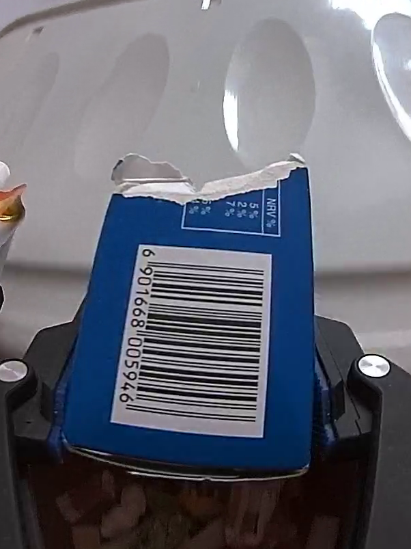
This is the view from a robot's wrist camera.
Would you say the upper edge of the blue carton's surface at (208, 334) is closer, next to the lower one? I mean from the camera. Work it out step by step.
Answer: Normal (right, down, forward): [-0.01, -0.41, -0.91]
Result: No.
